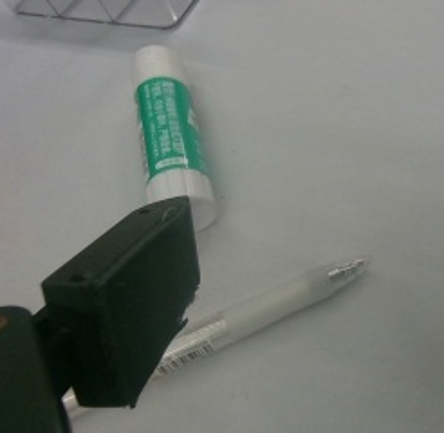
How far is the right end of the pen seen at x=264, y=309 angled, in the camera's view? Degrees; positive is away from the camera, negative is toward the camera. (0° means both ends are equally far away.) -8
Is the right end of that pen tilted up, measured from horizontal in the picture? yes
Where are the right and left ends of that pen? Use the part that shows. x=367, y=260 and x=145, y=365
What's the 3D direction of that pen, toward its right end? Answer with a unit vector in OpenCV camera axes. [0.90, -0.41, -0.12]
